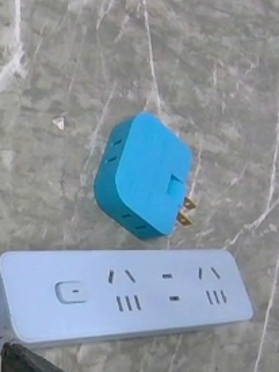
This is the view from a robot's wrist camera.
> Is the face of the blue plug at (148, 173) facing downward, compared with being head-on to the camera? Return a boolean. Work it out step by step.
Normal (right, down, forward): (0.76, -0.24, -0.60)
Result: false
